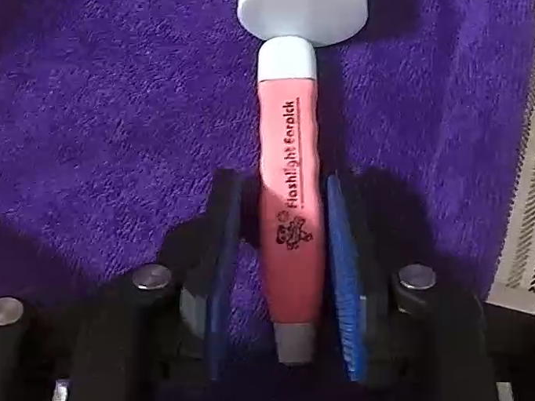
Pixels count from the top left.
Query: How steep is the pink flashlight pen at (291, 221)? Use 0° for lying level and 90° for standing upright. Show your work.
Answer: Ends: upper (285, 76); lower (296, 364)
Axis, lower to upper (right, down, forward): [-0.02, -0.99, 0.13]
Up: [-0.07, -0.17, -0.98]
Result: 2 degrees.
